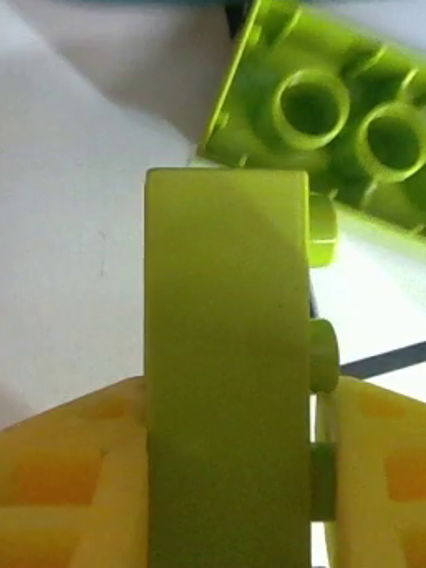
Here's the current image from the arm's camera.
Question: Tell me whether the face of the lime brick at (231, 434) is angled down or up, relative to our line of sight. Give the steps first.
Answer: Normal (right, down, forward): x=-0.01, y=0.08, z=-1.00
Result: down

